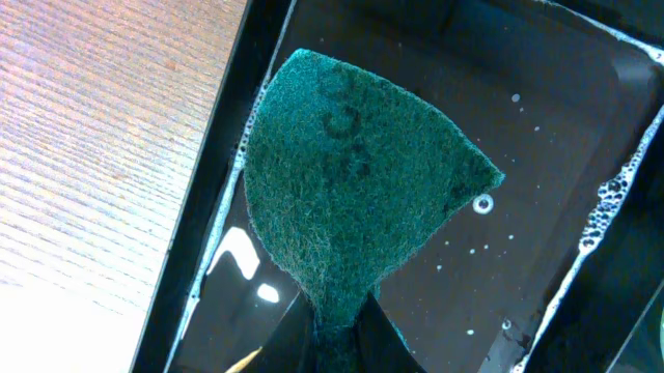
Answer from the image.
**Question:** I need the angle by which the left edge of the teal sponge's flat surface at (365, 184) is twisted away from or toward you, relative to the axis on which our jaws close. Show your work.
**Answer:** Normal (right, down, forward): x=0.08, y=-0.16, z=-0.98
Line between the fingertips: x=1.00, y=0.01, z=-0.01
Result: toward me by 5°

